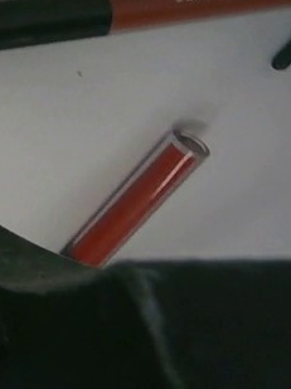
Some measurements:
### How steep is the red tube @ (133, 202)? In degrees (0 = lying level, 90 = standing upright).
0°

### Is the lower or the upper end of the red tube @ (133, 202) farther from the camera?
Lower

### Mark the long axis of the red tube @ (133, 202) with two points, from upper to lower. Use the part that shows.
(194, 136) and (75, 264)

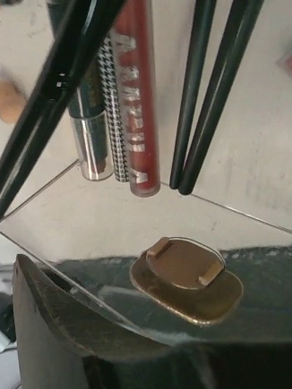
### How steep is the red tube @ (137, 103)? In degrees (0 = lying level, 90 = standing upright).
2°

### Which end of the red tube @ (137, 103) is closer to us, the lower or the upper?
Upper

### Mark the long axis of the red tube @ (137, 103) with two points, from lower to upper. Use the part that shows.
(146, 196) and (127, 0)

